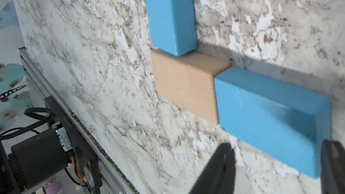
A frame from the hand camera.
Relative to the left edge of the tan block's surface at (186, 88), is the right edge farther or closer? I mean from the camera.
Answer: Closer
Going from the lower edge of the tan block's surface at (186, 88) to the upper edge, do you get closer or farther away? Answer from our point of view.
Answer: Closer
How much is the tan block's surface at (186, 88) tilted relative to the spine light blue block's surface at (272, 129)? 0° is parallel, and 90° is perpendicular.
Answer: 3°
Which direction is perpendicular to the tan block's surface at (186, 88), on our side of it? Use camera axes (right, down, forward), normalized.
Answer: x=-0.80, y=0.42, z=-0.42
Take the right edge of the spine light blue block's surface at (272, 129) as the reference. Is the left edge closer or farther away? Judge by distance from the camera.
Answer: Farther away
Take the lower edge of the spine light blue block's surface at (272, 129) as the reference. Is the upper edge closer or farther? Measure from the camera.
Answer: Closer
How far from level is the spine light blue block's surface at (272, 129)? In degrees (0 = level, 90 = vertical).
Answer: 3°
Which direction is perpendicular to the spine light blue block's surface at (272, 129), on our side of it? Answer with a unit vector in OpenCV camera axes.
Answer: x=-0.81, y=0.37, z=-0.45
